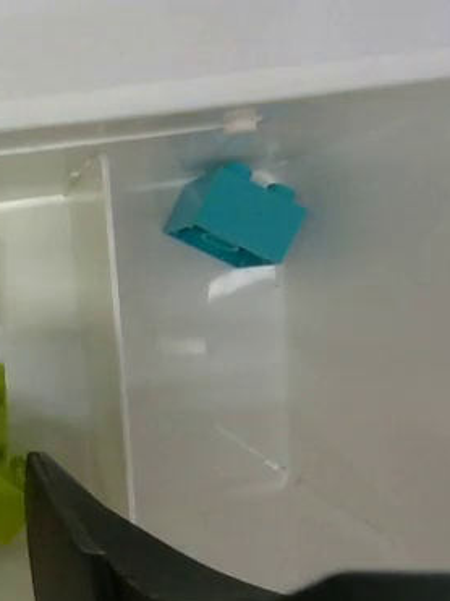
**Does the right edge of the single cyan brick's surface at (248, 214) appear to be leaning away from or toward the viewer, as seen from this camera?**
away

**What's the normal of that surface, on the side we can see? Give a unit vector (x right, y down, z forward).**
(0.40, 0.02, -0.91)

